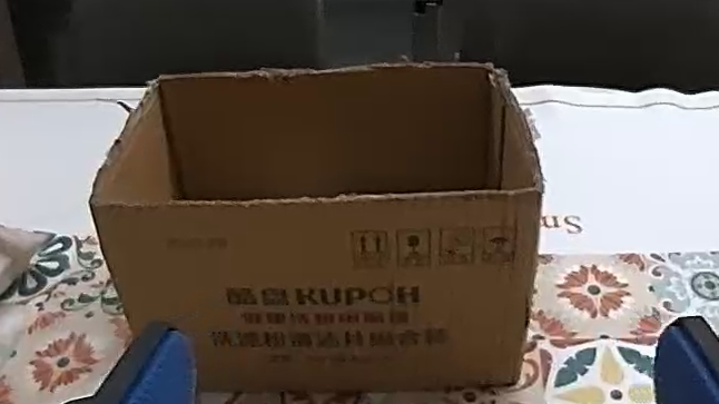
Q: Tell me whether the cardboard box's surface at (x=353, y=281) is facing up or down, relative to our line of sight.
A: Down.
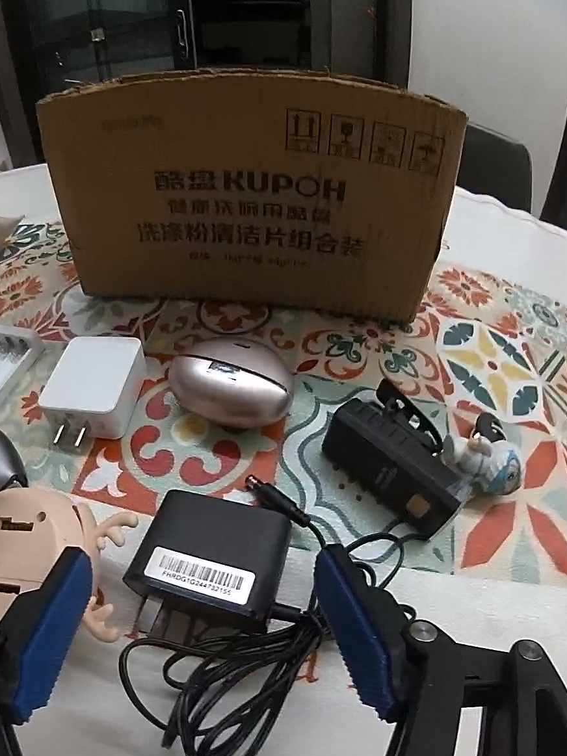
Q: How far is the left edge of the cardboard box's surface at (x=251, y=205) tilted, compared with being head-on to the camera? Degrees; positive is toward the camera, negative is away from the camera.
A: -6
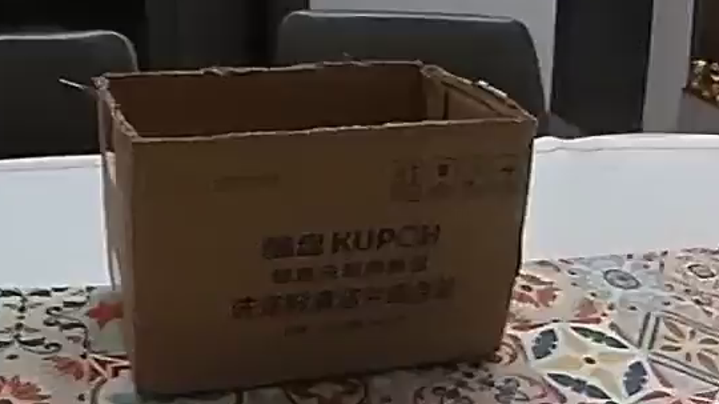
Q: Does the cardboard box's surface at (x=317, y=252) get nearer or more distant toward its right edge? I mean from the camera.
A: More distant.
